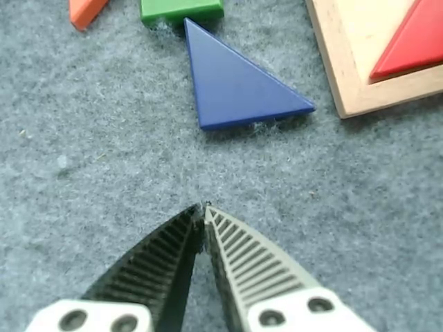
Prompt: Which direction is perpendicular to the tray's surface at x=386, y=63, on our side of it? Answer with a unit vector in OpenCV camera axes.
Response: [-0.11, -0.03, -0.99]

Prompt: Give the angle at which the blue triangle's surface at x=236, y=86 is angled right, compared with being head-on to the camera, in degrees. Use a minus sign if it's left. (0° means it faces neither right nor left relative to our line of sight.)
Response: -2

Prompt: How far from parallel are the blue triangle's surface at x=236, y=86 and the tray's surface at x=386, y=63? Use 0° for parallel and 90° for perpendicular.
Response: 2 degrees.

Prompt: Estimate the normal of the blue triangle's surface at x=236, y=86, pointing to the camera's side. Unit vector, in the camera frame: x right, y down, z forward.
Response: [-0.09, -0.05, -0.99]

